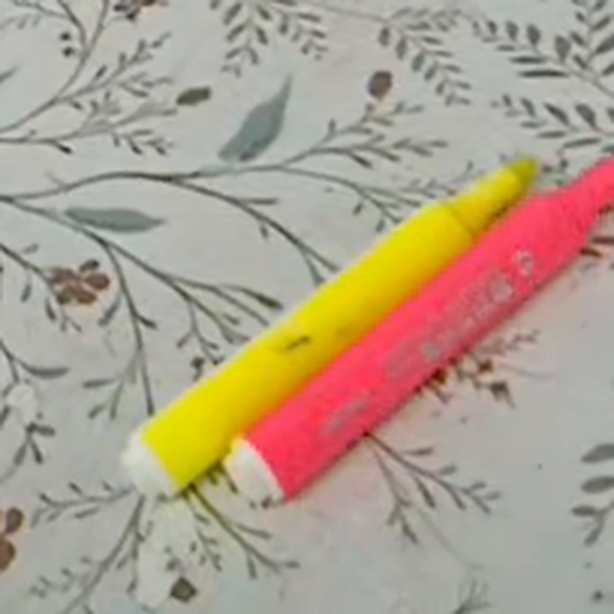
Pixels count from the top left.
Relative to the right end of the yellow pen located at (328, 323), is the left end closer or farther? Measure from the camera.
closer
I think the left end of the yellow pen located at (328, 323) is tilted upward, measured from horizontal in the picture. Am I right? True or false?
false
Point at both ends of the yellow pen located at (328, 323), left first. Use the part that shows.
(135, 478) and (527, 162)
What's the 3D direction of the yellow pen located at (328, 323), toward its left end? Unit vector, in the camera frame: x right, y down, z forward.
x=-0.74, y=0.60, z=-0.31
